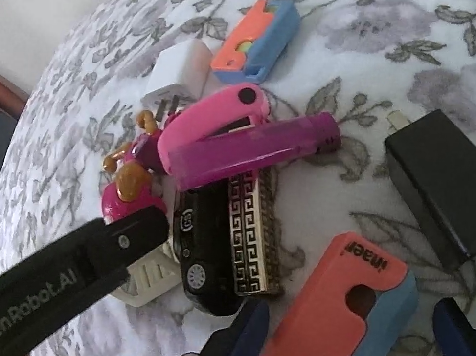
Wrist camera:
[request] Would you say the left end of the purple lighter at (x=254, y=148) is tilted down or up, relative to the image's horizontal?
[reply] Down.
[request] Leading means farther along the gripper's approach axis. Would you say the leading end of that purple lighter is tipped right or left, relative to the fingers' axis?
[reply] Right.
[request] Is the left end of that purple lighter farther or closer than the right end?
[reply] Closer.
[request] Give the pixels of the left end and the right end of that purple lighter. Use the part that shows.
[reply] (x=172, y=174) and (x=339, y=127)
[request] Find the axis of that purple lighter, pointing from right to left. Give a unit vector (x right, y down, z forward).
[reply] x=-0.94, y=0.29, z=-0.19
